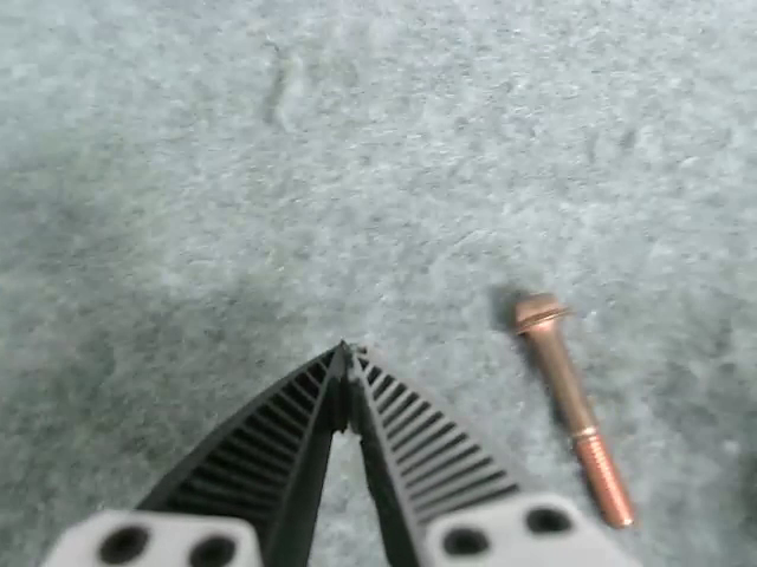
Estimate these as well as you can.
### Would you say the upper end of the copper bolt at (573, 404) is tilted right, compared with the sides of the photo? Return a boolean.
False

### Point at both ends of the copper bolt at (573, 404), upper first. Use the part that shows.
(530, 296) and (622, 527)

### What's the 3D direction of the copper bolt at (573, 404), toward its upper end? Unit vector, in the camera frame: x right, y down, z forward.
[-0.28, -0.91, 0.31]

